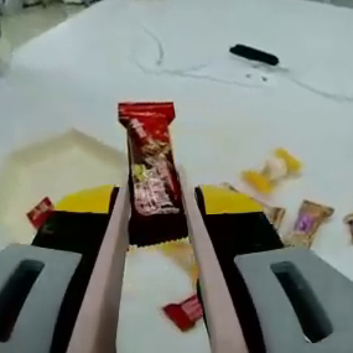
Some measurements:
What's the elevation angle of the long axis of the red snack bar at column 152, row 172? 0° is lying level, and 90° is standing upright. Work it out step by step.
Ends: upper column 144, row 100; lower column 161, row 244
Axis, lower to upper (right, down, forward): x=-0.15, y=-0.85, z=0.50
Up: x=-0.06, y=-0.57, z=-0.82
Result: 5°
